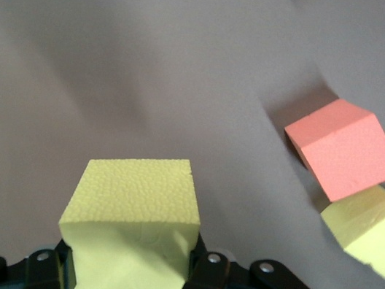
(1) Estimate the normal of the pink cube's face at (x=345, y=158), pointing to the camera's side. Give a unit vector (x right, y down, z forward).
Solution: [-0.05, 0.35, -0.94]
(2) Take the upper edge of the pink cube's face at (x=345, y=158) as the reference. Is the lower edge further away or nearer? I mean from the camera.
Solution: Further away.
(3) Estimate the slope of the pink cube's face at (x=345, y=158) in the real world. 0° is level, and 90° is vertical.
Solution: 1 deg.
